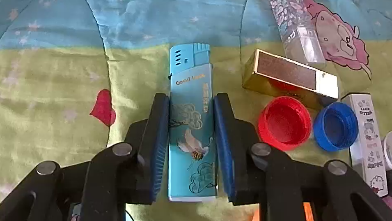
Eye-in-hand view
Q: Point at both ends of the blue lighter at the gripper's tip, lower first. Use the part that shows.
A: (194, 201) and (189, 43)
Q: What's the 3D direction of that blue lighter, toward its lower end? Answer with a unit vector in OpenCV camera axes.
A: (0.04, 0.96, -0.28)
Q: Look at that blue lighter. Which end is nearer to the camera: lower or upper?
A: lower
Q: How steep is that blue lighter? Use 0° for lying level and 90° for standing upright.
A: 4 degrees
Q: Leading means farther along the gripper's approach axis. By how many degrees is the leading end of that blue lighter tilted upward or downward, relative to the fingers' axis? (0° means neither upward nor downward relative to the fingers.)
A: up by 41 degrees
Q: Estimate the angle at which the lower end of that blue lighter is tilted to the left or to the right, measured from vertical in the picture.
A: right by 2 degrees
